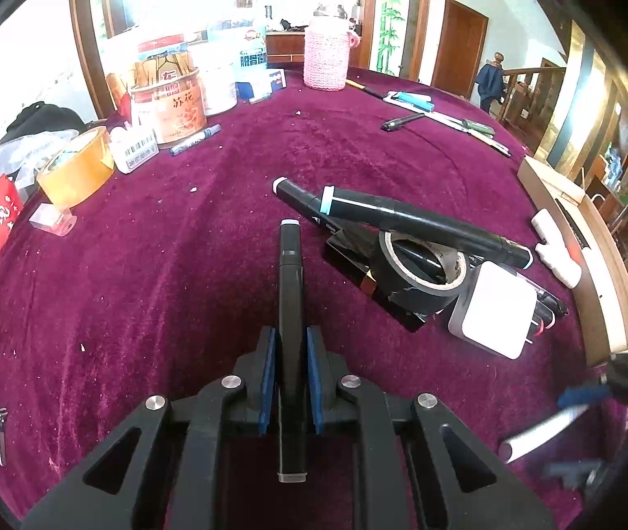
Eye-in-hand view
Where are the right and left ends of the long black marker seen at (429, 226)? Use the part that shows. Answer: (532, 263) and (321, 199)
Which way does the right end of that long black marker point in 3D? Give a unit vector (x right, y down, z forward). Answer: x=0.98, y=0.21, z=0.00
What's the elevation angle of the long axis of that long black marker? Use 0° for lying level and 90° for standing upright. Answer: 2°.
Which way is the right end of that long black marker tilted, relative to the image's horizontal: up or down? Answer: Down.
